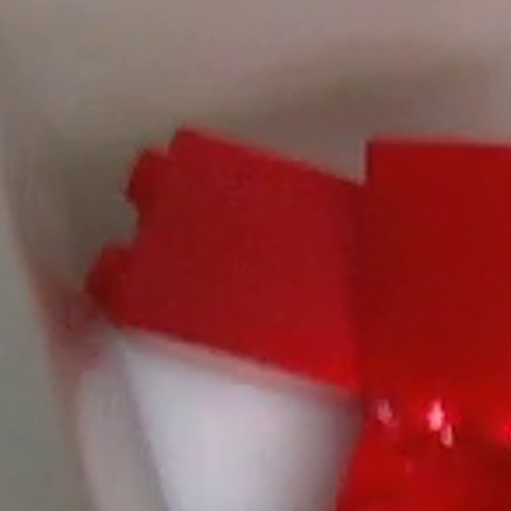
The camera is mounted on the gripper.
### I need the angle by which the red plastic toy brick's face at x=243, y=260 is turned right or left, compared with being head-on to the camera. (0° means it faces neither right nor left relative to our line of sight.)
Left by 4 deg.

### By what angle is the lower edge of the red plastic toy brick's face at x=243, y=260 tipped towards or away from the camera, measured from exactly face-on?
Towards the camera by 11 deg.

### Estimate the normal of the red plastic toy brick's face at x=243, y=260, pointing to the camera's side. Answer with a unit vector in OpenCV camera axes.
x=-0.06, y=-0.19, z=-0.98

